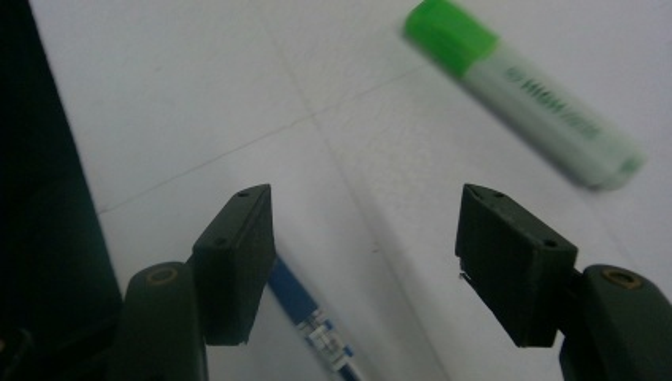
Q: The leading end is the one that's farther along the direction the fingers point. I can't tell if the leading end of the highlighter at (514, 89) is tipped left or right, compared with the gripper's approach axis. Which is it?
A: left
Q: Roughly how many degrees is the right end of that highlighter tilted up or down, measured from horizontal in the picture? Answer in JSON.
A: {"direction": "down", "degrees": 39}
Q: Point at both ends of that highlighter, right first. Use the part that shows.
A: (627, 181) and (414, 8)
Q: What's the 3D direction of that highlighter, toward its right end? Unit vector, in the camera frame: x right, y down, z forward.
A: (0.70, 0.69, -0.19)
